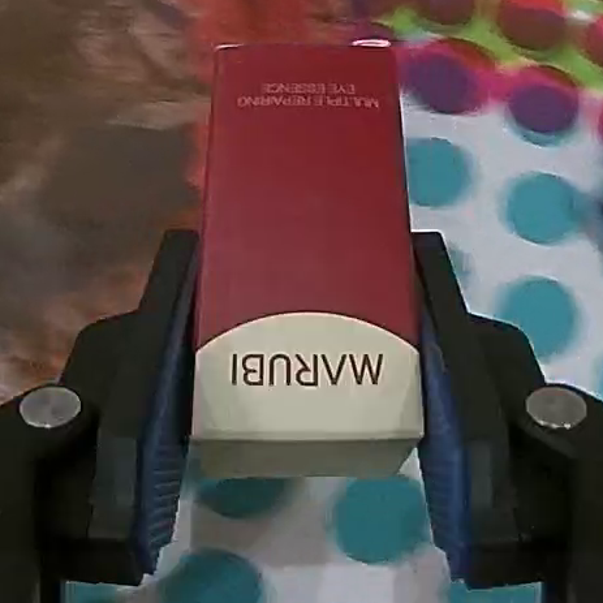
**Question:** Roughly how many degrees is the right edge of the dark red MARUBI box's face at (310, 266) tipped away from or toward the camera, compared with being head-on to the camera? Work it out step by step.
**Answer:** Normal (right, down, forward): x=0.00, y=-0.35, z=-0.94
Result: away from the camera by 1 deg

